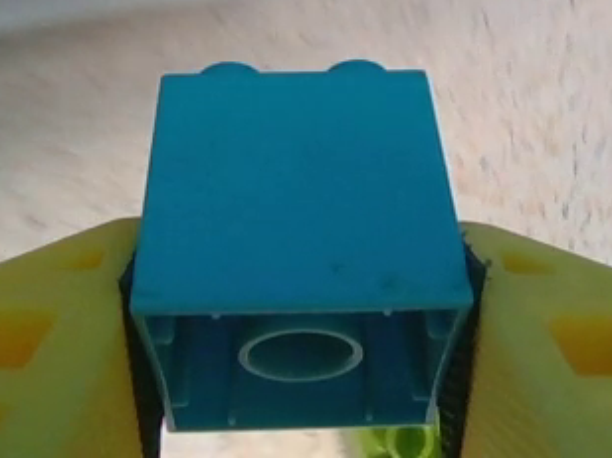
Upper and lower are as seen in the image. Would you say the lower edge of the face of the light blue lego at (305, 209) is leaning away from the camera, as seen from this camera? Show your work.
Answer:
Normal (right, down, forward): [-0.01, -0.54, -0.84]
Result: No
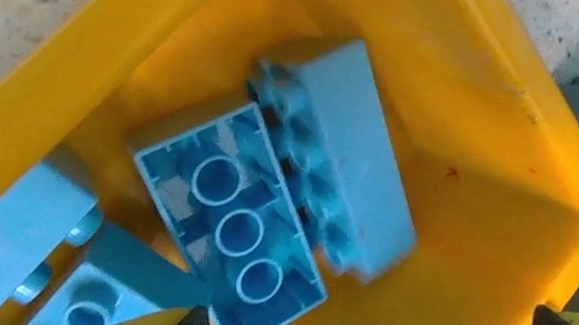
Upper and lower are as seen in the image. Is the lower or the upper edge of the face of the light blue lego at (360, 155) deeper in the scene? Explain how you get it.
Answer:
Normal (right, down, forward): [0.38, 0.22, -0.90]
Result: The lower edge
